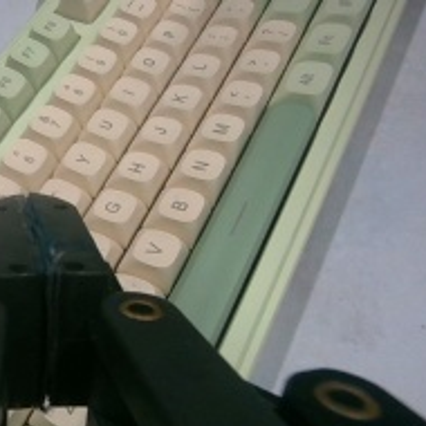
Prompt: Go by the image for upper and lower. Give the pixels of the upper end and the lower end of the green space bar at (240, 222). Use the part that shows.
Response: (302, 100) and (185, 329)

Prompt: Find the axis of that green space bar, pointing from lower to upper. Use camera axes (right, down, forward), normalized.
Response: x=0.35, y=-0.72, z=0.60

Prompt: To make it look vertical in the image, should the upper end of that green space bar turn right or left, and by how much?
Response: Turn it 27° left

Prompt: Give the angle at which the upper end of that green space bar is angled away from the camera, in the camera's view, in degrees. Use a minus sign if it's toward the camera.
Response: 39

